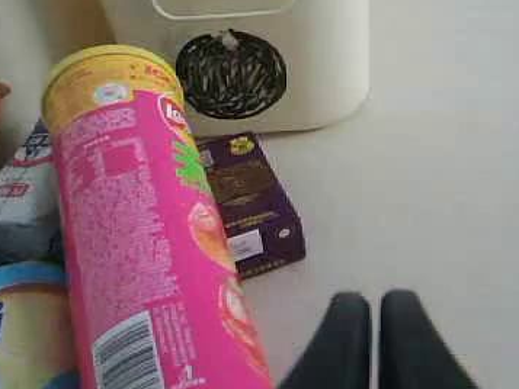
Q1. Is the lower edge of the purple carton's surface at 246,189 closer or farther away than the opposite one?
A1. Closer.

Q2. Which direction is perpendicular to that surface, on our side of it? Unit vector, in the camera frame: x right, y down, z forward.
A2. x=-0.21, y=-0.73, z=-0.65

